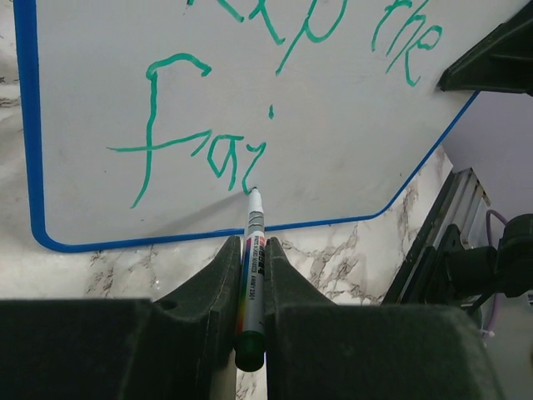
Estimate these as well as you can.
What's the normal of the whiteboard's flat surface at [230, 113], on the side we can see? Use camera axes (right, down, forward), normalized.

(0.45, 0.65, -0.61)

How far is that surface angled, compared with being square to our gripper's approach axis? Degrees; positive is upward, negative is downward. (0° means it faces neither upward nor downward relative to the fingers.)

2

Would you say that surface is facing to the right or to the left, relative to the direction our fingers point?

Right.

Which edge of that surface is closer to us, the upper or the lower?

Upper.

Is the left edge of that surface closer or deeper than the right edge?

Closer.

